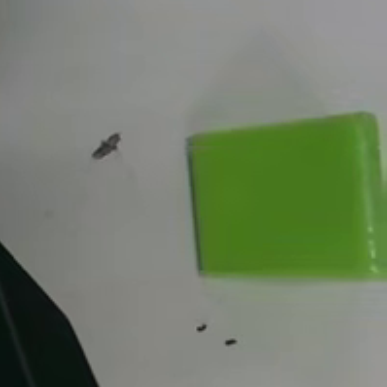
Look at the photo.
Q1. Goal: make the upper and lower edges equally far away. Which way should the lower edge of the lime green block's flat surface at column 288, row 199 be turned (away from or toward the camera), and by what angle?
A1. 0 deg

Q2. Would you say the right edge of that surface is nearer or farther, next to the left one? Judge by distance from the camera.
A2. nearer

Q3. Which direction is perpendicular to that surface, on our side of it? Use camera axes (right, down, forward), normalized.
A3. (-0.44, 0.00, -0.90)

